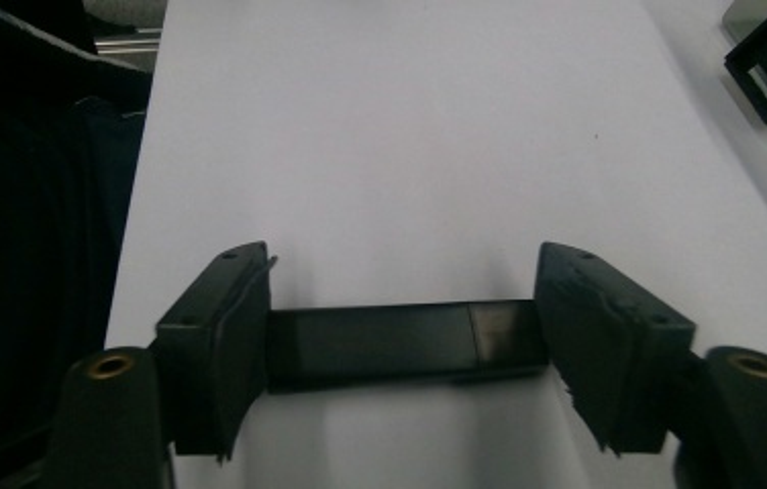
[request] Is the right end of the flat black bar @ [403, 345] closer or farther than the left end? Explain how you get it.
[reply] Ends: right [545, 336]; left [268, 352]
Axis, left to right (right, down, forward): (0.99, -0.04, 0.12)
Result: Farther
